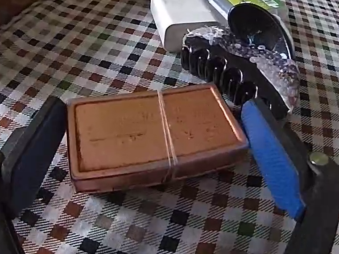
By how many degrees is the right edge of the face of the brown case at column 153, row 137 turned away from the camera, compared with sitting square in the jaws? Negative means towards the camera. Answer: 4
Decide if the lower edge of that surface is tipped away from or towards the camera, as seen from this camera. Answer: Towards
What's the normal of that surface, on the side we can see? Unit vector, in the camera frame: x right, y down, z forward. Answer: [0.11, -0.59, -0.80]
